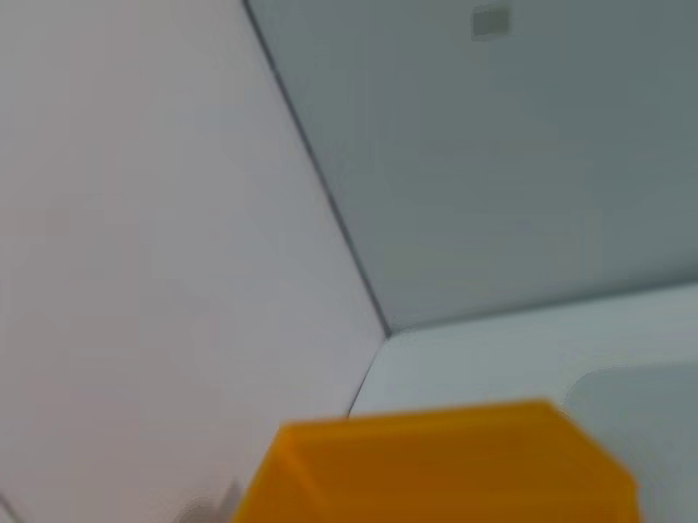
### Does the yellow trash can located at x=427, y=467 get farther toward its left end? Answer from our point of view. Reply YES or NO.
YES

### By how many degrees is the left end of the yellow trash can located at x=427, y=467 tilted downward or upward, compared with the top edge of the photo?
Down by 2 deg

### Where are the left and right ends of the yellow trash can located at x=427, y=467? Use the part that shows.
x=235, y=475 and x=632, y=459

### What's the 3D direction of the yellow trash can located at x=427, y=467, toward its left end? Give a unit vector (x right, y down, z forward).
[-0.89, 0.17, 0.42]

